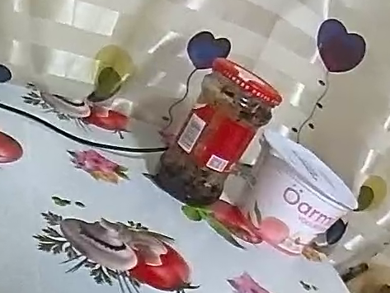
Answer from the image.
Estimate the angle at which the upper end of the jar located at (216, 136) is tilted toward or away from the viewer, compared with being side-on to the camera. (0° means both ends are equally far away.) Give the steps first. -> Ends: upper (254, 74); lower (177, 198)
Axis, lower to upper (right, down, forward): x=0.50, y=-0.81, z=-0.30
Result: Toward by 16°
